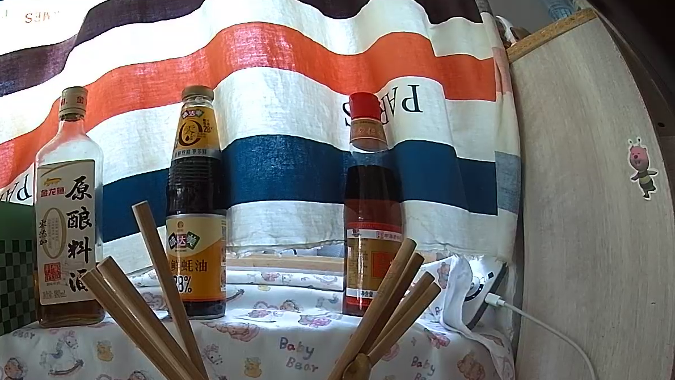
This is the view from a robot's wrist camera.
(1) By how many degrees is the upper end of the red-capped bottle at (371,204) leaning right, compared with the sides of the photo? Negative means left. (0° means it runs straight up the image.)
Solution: 1
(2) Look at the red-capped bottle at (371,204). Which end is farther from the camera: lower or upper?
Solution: Upper.
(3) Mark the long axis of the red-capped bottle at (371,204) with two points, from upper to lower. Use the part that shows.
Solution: (368,92) and (363,316)
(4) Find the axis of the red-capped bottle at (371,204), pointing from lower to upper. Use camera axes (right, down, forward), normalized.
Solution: [0.06, -0.95, 0.31]
